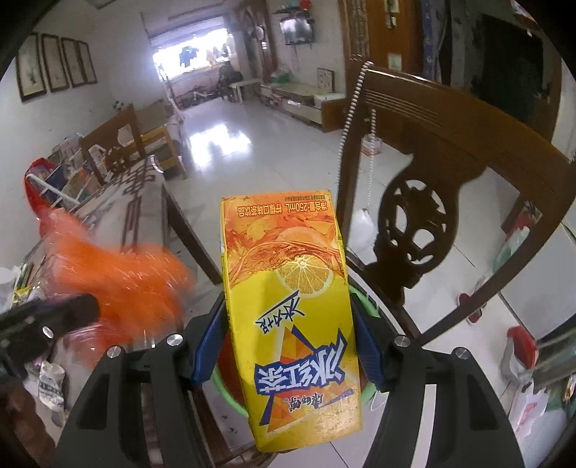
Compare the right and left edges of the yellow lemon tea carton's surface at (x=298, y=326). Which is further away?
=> Right
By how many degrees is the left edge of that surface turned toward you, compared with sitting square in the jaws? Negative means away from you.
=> 6
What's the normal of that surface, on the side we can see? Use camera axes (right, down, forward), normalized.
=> [0.11, -0.32, -0.94]
